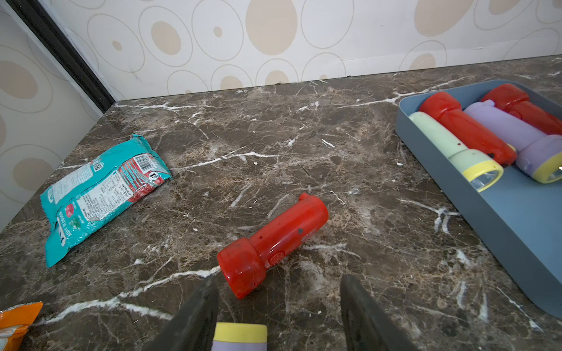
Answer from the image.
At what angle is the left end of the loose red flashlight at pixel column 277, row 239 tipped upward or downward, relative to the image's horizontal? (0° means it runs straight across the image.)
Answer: 39 deg down.
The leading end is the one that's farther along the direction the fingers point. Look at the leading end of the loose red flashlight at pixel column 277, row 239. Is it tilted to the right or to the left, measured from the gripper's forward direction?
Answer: Right.
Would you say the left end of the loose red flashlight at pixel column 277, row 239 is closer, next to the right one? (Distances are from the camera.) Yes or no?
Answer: Yes.
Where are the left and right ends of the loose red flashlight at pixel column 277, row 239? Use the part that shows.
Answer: column 226, row 280 and column 323, row 202
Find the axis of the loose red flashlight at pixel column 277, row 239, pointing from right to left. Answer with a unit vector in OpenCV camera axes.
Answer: [-0.78, 0.47, -0.40]
